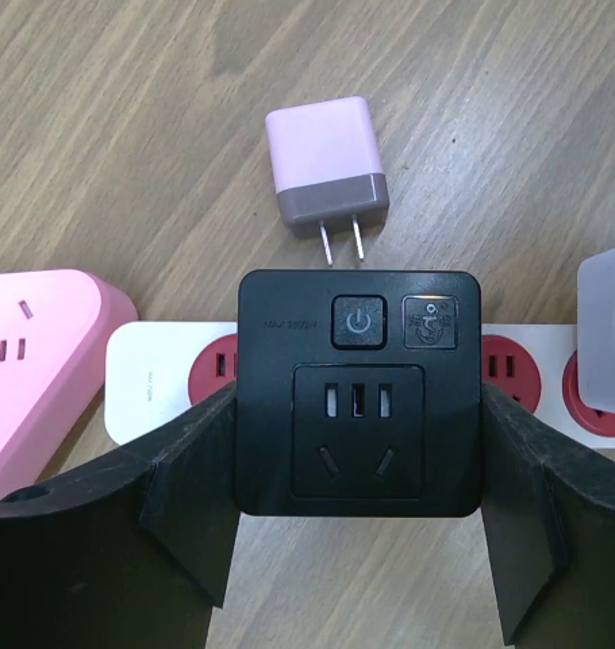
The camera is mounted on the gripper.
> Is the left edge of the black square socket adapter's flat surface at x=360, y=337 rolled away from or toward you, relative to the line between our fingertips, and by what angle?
2 degrees toward.
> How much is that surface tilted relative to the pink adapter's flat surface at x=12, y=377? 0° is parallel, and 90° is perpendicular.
7 degrees.
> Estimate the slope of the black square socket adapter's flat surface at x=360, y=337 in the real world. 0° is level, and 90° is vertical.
2 degrees.
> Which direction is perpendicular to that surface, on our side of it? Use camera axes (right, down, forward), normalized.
x=-0.12, y=-0.09, z=-0.99
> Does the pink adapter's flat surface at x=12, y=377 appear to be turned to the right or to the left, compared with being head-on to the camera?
Left.
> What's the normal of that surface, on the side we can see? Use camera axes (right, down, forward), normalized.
x=-0.09, y=-0.20, z=-0.98
